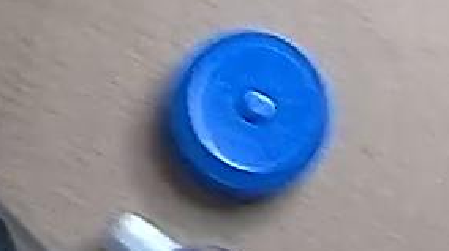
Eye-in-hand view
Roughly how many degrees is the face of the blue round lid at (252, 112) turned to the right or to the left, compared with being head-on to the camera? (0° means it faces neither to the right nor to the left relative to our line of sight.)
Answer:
to the right by 16°
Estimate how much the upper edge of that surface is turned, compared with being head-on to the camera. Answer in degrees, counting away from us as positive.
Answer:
21
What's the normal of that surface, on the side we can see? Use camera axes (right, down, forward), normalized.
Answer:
[0.24, -0.33, -0.92]
